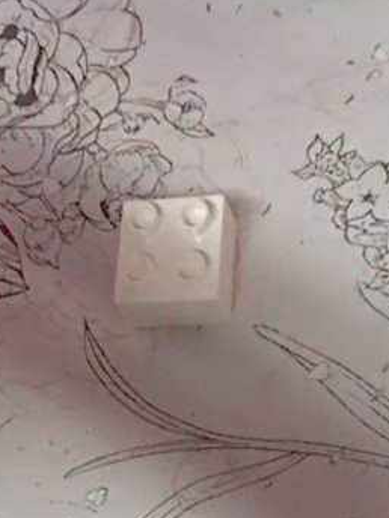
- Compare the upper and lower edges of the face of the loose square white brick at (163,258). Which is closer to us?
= the lower edge
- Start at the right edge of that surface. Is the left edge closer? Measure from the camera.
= nope
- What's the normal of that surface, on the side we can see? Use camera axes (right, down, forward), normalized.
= [-0.22, -0.42, -0.88]
